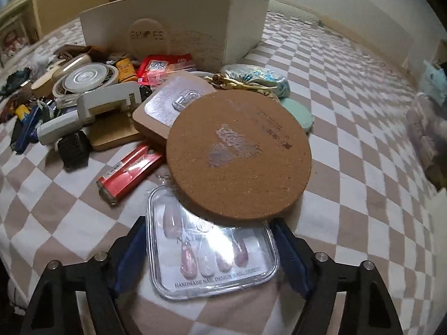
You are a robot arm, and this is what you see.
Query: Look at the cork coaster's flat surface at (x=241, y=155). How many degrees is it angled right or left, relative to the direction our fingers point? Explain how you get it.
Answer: Normal (right, down, forward): x=0.03, y=-0.35, z=-0.93
Fingers: x=-0.07, y=-0.23, z=0.97
Result: left by 2°
